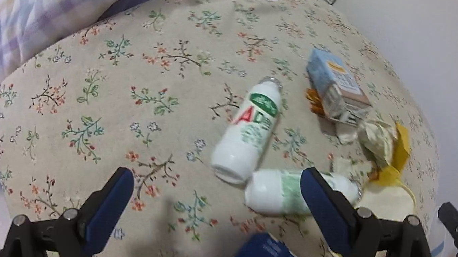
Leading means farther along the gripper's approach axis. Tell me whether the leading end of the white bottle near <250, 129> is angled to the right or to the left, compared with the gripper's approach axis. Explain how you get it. Ends: upper <274, 77>; lower <224, 180>
Axis, lower to upper (right, down, forward): x=0.43, y=-0.77, z=0.48
Fingers: x=-0.07, y=-0.34, z=0.94
Result: right
